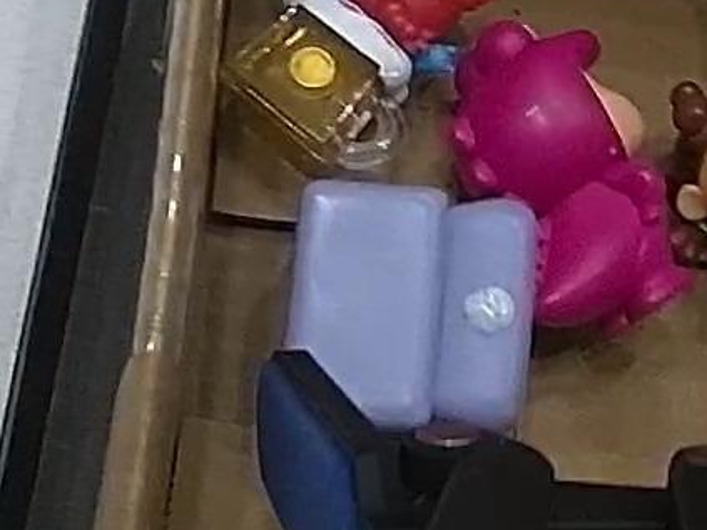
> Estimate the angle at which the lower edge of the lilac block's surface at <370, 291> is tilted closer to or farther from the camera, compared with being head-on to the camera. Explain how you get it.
Normal (right, down, forward): [0.06, -0.19, -0.98]
Result: closer to the camera by 10°
